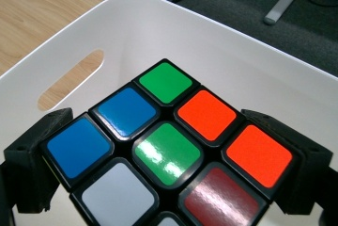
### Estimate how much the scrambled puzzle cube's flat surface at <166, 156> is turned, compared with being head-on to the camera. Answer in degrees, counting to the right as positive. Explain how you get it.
Normal (right, down, forward): [0.11, -0.48, -0.87]
Result: 6

